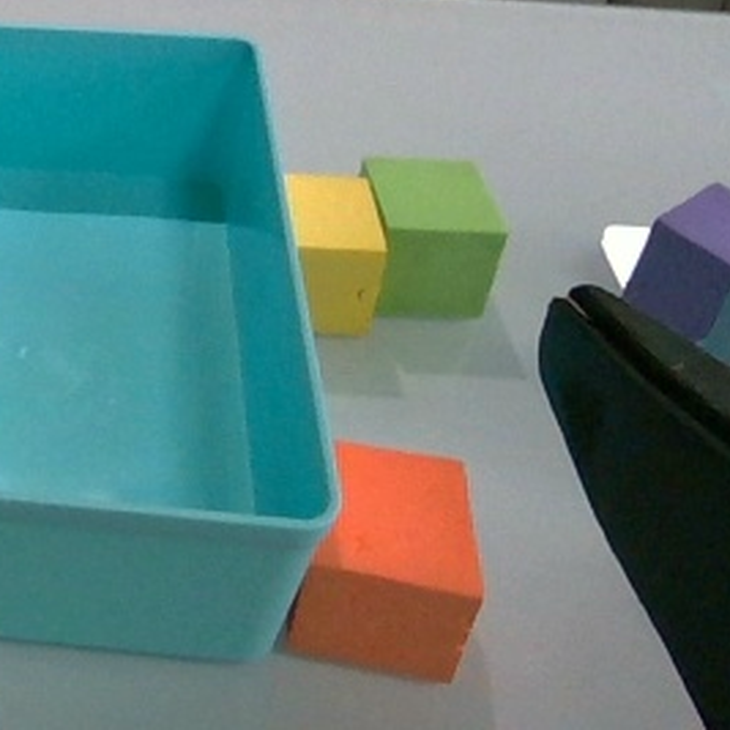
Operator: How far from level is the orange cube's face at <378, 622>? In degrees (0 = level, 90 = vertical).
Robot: 88 degrees
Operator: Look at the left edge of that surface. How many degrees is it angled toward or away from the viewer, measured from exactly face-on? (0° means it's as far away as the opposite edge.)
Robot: toward the viewer by 1 degree
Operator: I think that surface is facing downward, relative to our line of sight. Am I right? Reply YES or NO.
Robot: YES
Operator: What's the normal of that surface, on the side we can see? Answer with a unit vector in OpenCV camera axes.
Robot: [0.03, 0.73, -0.68]
